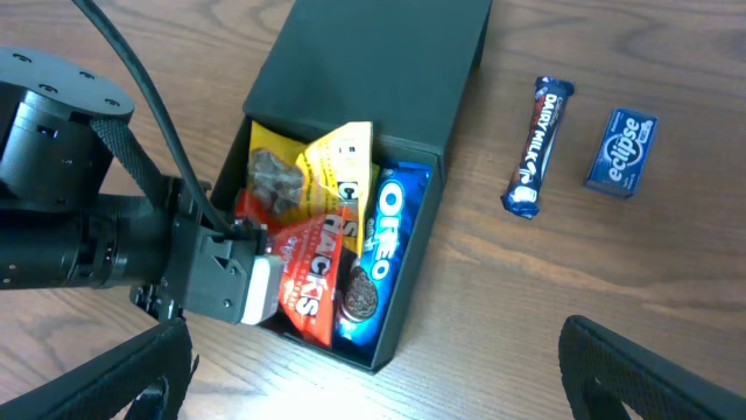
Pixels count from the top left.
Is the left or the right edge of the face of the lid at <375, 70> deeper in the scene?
Left.
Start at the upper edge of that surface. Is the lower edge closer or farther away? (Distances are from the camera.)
Closer.
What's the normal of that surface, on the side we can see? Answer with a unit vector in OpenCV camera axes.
(-0.20, -0.31, -0.93)
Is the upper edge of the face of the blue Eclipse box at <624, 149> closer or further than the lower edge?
Further.
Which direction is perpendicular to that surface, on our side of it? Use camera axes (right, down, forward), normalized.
(-0.20, -0.25, -0.95)
